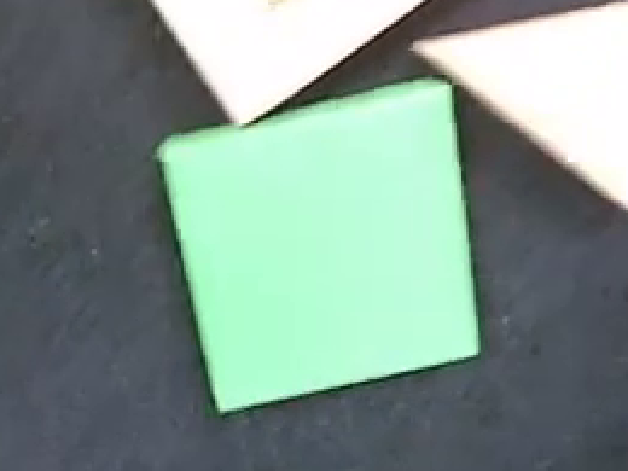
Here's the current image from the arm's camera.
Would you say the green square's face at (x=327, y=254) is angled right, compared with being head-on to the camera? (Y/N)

Y

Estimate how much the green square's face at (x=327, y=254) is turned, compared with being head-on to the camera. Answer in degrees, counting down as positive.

12

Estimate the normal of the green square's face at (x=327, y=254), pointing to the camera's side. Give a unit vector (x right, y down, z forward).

x=0.17, y=0.19, z=-0.97

